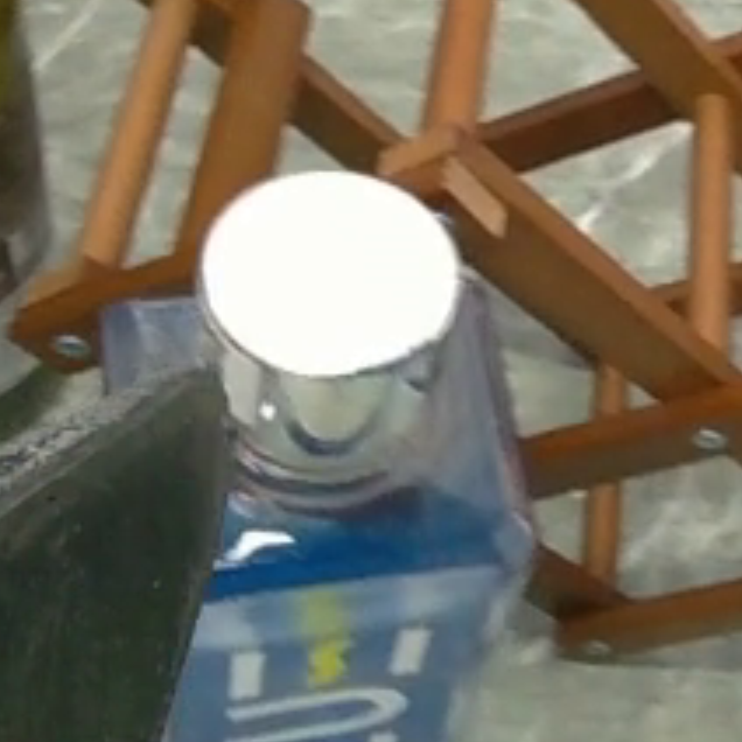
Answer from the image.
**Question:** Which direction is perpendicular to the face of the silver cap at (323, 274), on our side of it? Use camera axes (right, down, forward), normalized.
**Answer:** (0.01, -0.47, -0.88)

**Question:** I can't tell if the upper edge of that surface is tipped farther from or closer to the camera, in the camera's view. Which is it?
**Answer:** Farther.

